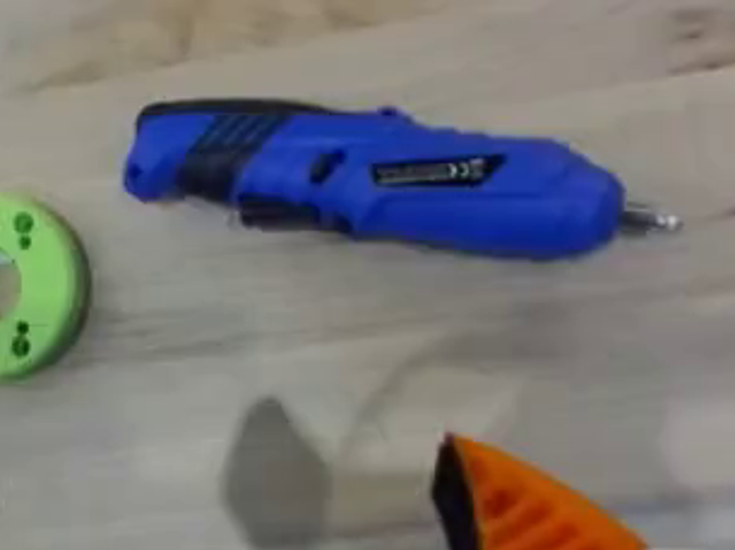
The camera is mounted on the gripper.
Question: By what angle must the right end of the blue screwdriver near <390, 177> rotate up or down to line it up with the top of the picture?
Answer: Turn it up by 9°.

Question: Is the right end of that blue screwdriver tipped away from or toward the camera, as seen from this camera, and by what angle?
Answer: Toward the camera by 7°.

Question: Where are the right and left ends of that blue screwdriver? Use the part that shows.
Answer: <679, 225> and <129, 135>

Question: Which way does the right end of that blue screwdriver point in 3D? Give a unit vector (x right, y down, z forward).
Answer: [0.97, 0.20, -0.11]

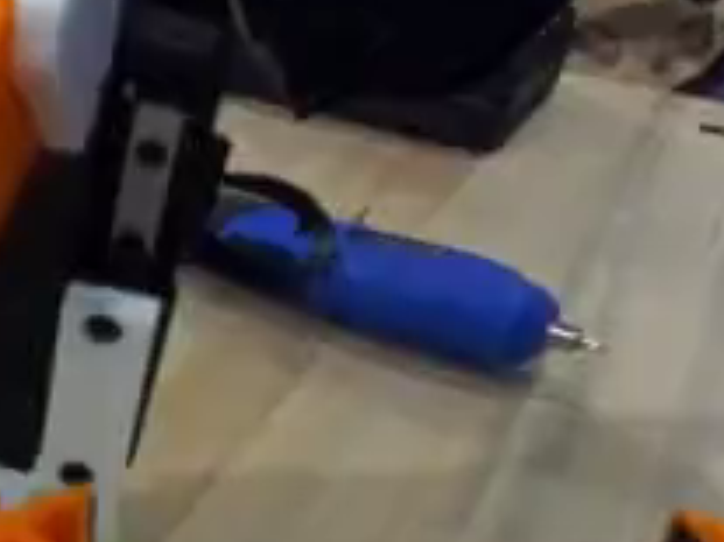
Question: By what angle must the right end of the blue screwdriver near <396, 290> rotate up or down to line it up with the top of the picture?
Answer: Turn it up by 17°.

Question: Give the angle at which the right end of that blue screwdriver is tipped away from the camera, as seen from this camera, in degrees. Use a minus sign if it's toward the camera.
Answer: -16

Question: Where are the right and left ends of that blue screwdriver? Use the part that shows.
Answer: <598, 351> and <205, 231>

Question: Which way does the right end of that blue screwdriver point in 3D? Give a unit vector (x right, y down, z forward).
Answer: [0.91, 0.29, -0.30]

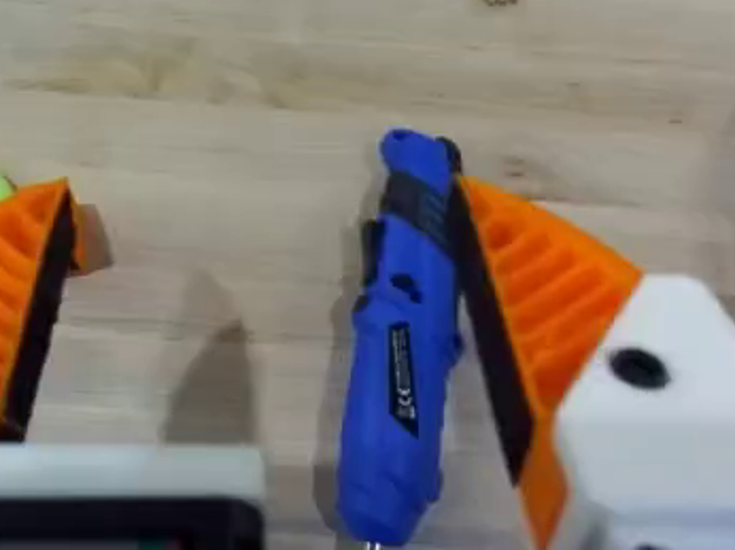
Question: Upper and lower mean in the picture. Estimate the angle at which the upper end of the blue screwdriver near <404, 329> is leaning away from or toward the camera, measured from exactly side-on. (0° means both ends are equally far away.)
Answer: Away from the camera by 16°.

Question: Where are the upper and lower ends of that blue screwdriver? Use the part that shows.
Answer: <421, 131> and <385, 547>

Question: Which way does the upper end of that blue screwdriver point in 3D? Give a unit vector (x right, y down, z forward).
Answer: [0.12, -0.94, 0.32]

